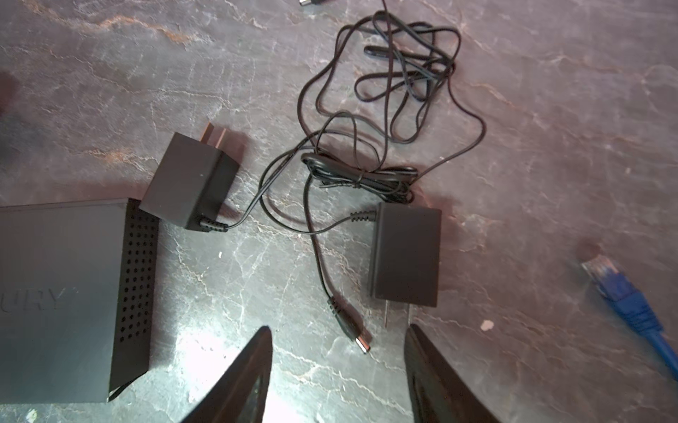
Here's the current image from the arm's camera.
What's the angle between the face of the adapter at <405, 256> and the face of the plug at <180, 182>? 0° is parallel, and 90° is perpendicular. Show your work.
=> Normal (right, down, forward): (-0.04, -0.15, -0.99)
Other normal: (-0.04, -0.15, -0.99)
Result: 0°
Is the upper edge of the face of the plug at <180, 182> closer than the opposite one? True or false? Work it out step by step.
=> Normal (right, down, forward): (-0.04, -0.15, -0.99)
Result: false
